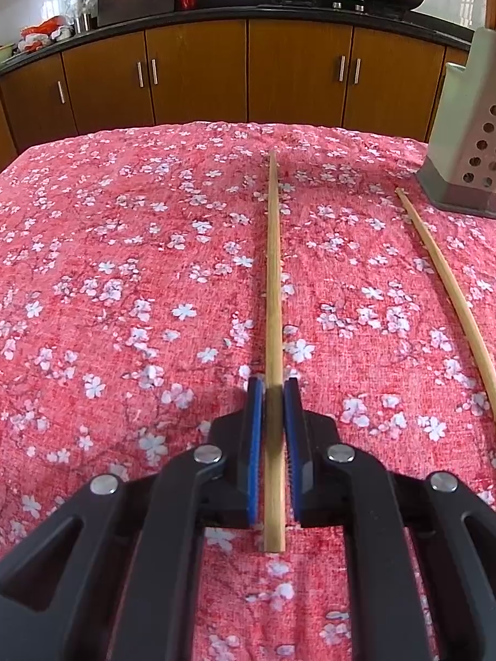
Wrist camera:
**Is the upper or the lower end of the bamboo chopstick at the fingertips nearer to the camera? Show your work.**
Ends: upper column 272, row 149; lower column 274, row 551
Axis, lower to upper (right, down, forward): [0.04, -0.82, 0.58]
Result: Lower

